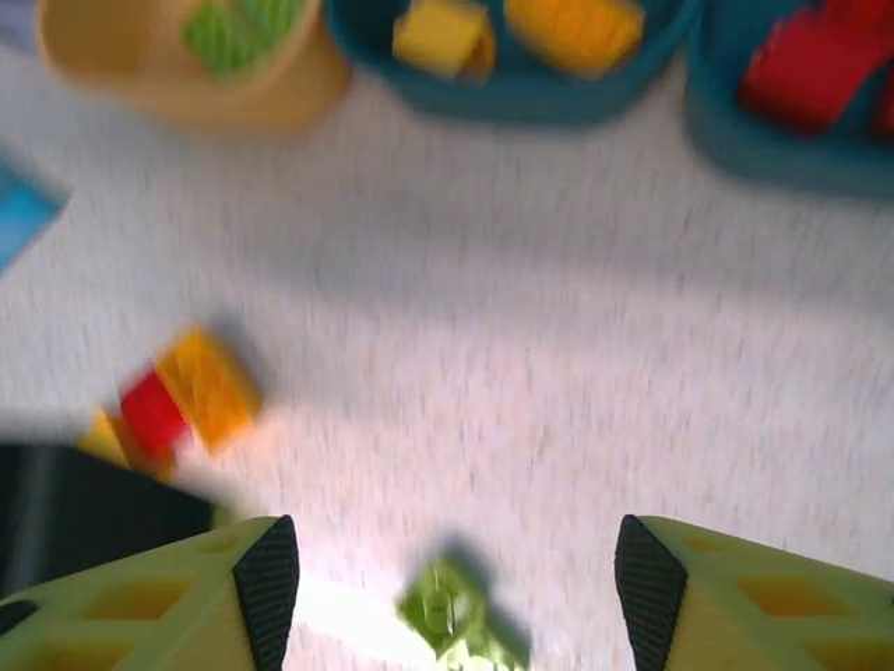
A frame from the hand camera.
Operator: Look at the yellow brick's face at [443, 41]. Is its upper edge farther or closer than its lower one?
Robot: farther
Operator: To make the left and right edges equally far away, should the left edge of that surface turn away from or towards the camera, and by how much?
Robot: turn it 16° towards the camera
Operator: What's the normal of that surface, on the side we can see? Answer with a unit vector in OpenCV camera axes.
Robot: [-0.22, -0.13, -0.97]
